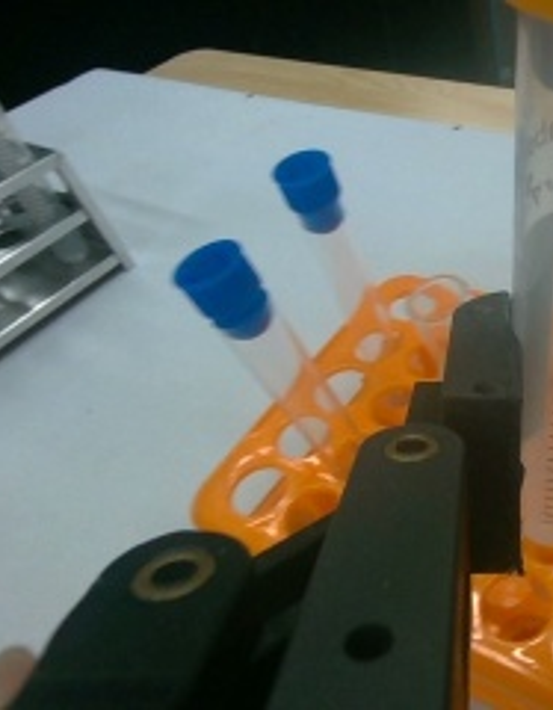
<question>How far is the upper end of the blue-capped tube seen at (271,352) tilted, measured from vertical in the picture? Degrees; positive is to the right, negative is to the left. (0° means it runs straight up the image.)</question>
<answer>-36</answer>
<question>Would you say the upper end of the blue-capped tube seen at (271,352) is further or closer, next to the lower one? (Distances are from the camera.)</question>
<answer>closer</answer>
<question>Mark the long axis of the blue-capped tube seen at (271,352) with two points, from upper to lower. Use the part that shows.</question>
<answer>(196,250) and (340,446)</answer>
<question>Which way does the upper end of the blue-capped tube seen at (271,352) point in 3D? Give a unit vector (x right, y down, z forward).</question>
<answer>x=-0.43, y=-0.62, z=-0.66</answer>
